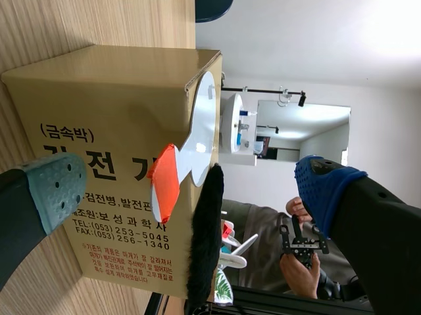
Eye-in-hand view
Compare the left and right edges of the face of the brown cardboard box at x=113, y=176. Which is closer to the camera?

right

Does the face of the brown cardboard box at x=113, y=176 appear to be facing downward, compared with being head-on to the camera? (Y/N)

Y

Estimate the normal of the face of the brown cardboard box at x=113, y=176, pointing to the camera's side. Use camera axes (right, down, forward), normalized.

[-0.21, 0.52, -0.83]

